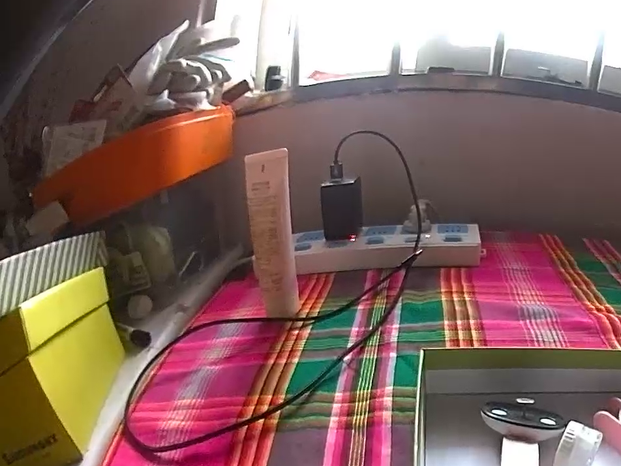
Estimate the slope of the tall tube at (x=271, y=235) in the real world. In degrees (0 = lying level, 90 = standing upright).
84 degrees
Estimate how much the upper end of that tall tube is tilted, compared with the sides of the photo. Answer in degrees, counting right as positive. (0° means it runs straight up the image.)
-6
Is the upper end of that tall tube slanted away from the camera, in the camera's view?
no
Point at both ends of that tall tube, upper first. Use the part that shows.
(x=265, y=150) and (x=283, y=319)
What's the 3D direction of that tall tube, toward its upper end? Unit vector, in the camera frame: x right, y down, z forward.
[-0.13, -0.97, -0.18]
